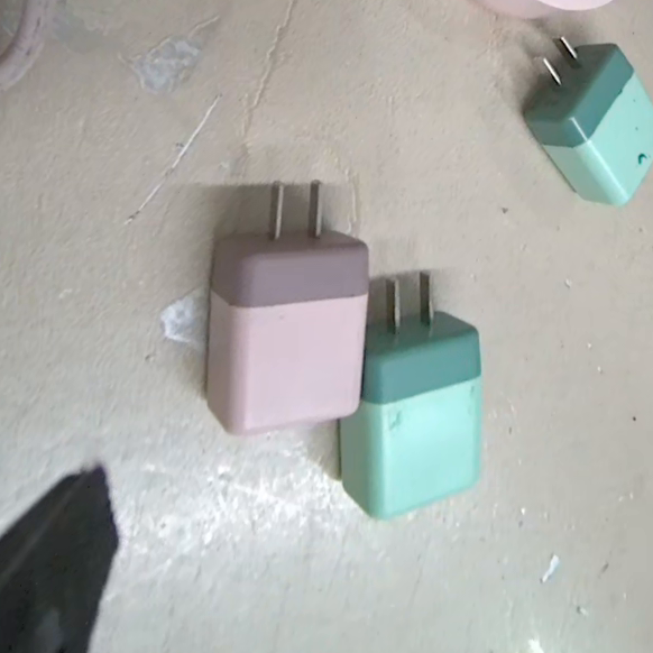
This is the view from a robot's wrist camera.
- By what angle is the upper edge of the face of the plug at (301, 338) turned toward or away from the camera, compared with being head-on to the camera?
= 17 degrees toward the camera.
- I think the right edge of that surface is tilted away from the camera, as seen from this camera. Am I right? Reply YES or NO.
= YES
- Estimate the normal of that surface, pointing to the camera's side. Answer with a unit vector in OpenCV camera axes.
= [0.43, 0.26, -0.87]
